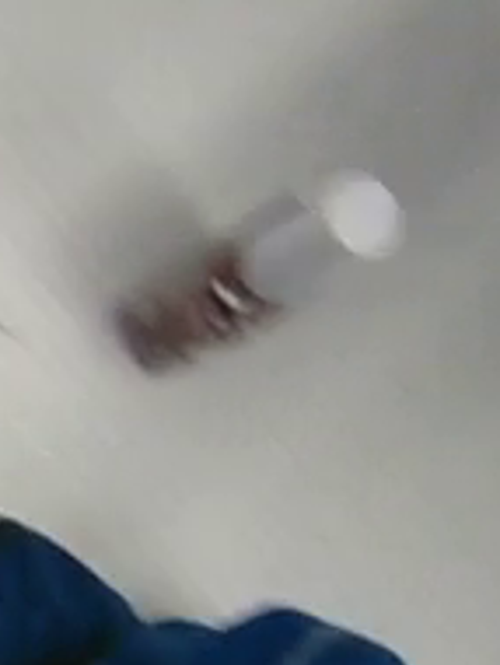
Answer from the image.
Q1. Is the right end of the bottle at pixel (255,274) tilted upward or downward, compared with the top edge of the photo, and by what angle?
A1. up by 32°

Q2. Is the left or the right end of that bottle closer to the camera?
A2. right

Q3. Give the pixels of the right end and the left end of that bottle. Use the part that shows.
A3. (390,188) and (130,353)

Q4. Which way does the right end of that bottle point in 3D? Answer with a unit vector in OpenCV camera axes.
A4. [0.60, -0.34, -0.72]

